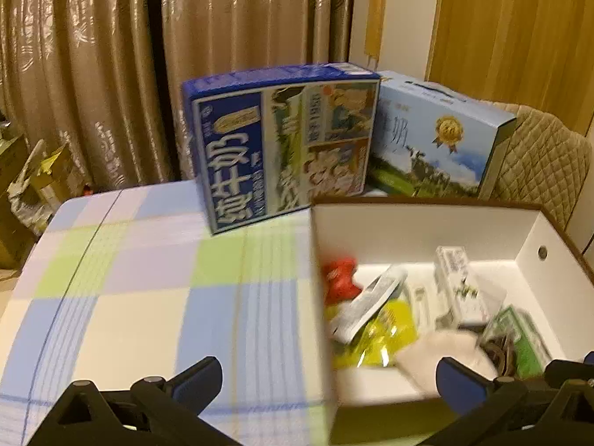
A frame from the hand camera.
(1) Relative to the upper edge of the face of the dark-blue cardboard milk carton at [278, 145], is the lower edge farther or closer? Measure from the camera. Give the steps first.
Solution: Normal (right, down, forward): x=0.42, y=0.56, z=-0.71
Result: Farther.
